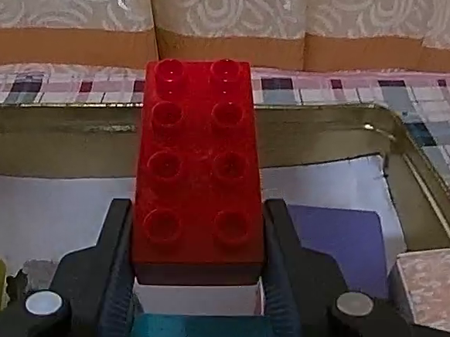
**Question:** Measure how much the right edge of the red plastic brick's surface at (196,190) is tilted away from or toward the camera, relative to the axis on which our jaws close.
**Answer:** 0 degrees

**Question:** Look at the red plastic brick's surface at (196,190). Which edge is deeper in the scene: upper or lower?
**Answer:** The upper edge

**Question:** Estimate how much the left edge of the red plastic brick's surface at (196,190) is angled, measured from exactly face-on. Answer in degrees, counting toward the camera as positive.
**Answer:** 1

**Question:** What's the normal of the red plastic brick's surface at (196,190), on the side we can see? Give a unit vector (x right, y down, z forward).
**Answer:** [0.06, -0.53, -0.85]

